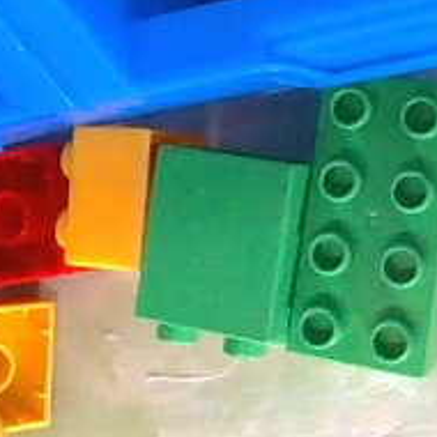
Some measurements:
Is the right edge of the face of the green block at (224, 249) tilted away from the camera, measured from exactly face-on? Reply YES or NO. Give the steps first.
Normal (right, down, forward): [-0.38, 0.06, -0.92]
Result: NO
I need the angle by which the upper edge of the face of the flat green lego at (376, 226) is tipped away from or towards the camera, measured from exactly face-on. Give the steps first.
Normal (right, down, forward): [-0.38, 0.05, -0.92]
Result: 4° towards the camera
